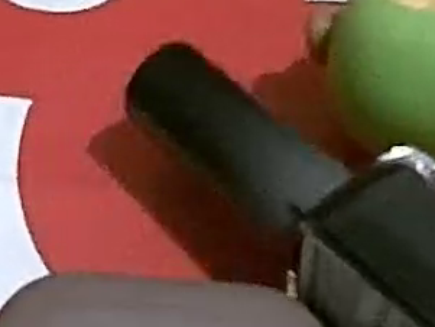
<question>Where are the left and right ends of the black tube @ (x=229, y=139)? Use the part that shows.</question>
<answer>(x=141, y=62) and (x=315, y=217)</answer>
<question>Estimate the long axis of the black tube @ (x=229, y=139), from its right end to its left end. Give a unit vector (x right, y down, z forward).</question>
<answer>x=-0.62, y=-0.57, z=0.54</answer>
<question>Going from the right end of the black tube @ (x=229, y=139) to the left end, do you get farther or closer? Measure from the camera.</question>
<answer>farther</answer>
